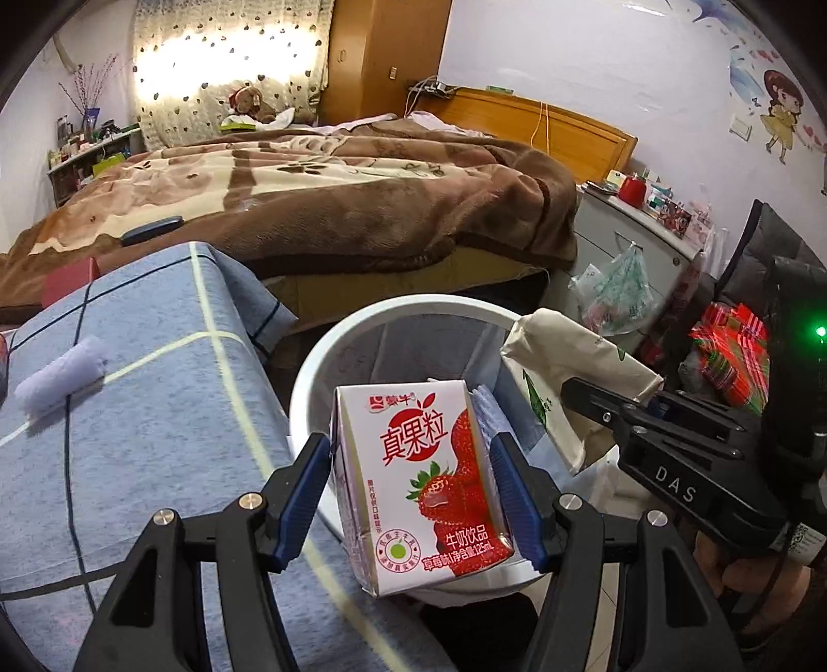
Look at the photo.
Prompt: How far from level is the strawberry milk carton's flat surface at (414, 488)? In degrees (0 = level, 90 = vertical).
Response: 13°

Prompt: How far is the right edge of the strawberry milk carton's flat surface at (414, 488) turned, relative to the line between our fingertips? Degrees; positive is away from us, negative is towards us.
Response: 13

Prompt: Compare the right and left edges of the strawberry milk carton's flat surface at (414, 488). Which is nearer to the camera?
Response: left

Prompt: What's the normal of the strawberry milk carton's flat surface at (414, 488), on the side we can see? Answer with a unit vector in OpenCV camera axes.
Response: (0.25, -0.55, -0.80)

